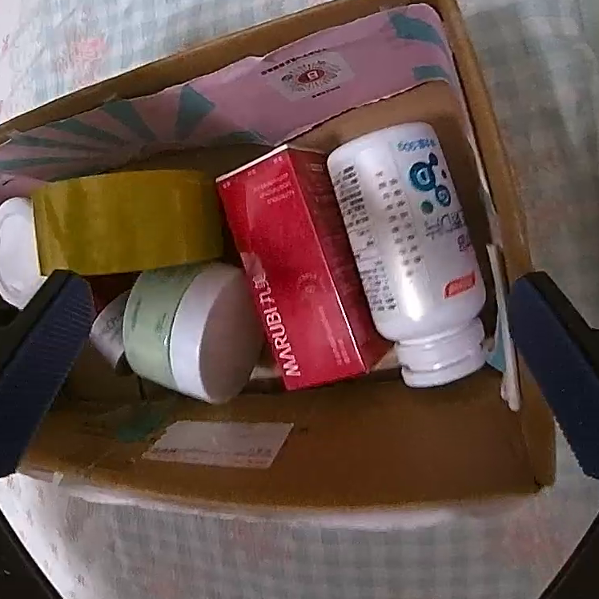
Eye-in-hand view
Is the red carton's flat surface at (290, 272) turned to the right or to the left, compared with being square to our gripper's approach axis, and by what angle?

26 deg to the left.

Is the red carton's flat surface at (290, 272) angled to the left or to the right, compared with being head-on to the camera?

To the left.

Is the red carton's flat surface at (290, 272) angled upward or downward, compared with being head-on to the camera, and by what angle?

7 deg downward.

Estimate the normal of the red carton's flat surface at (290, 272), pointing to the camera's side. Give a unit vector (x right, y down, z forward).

x=-0.40, y=0.16, z=-0.90

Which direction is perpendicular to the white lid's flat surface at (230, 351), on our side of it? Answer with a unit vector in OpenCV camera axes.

x=0.84, y=0.25, z=-0.49

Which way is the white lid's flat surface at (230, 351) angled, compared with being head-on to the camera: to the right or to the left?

To the right.

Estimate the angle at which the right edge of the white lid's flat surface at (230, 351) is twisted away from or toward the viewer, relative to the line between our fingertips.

56 deg away from the viewer.

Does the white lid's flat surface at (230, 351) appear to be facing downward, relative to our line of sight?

Yes.

